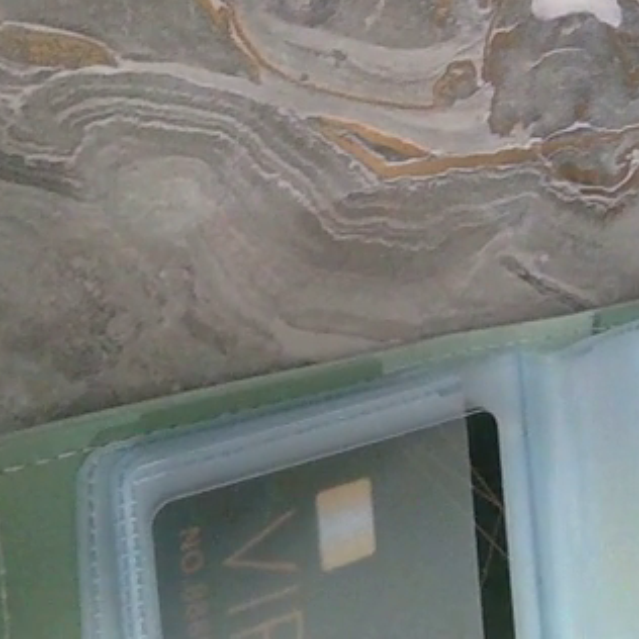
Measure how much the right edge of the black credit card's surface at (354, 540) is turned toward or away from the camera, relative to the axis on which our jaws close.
Away by 30°

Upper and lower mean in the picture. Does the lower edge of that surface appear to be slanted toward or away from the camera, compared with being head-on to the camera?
Away

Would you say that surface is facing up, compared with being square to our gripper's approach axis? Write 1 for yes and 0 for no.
1

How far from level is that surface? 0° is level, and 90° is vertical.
3°

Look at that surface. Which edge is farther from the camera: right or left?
Right

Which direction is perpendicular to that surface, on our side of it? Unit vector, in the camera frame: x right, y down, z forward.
[0.46, 0.13, -0.88]

